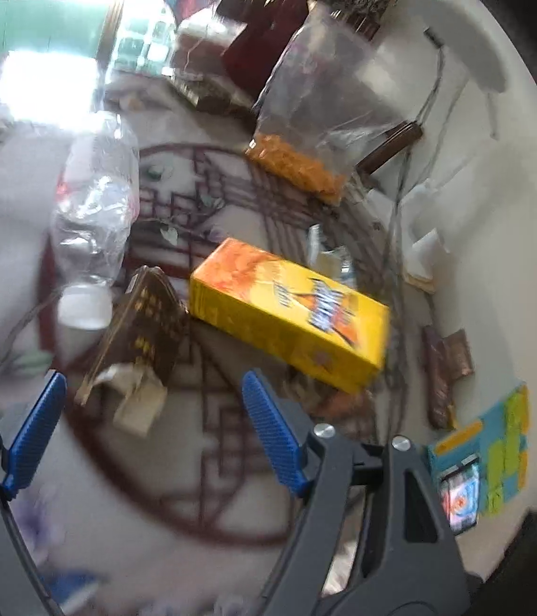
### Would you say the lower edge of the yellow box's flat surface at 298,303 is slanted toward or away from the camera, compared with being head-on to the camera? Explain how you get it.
Normal (right, down, forward): (0.19, -0.65, -0.73)
Result: Toward.

